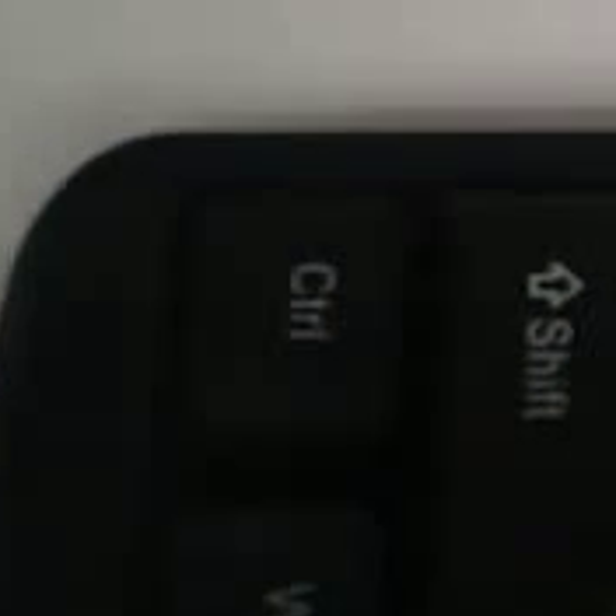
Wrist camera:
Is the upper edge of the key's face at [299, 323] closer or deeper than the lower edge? deeper
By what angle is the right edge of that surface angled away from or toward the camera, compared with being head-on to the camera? 18° toward
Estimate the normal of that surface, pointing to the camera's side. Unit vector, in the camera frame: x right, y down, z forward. [-0.29, -0.32, -0.90]
